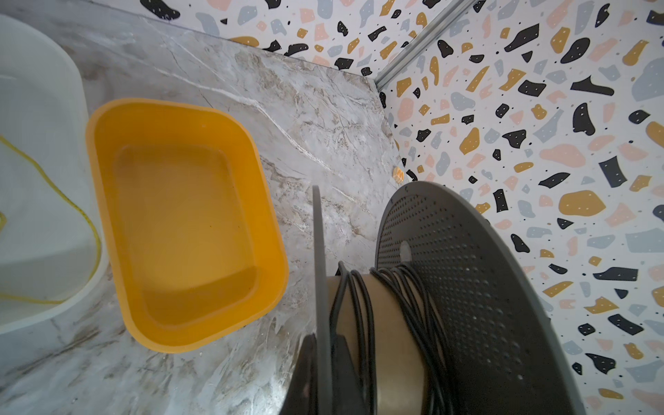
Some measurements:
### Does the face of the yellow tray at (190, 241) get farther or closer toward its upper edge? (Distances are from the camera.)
Farther

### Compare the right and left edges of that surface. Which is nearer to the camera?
Left

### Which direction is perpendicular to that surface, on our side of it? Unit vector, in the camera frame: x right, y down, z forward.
[0.65, -0.29, -0.70]

